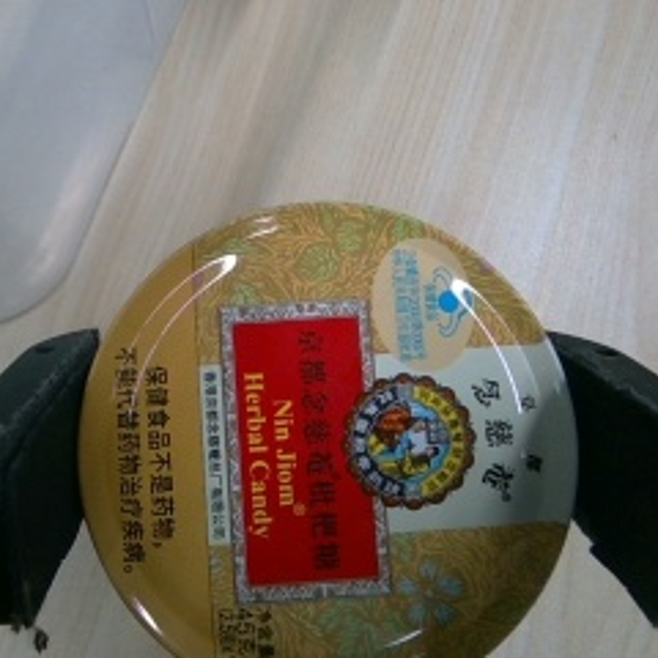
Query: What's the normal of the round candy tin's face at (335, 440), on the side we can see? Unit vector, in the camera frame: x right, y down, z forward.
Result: [0.10, -0.10, -0.99]
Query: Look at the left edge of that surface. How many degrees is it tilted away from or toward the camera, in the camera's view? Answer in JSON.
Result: {"direction": "toward", "degrees": 6}
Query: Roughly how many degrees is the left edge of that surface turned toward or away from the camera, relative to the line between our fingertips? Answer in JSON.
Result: {"direction": "none", "degrees": 0}
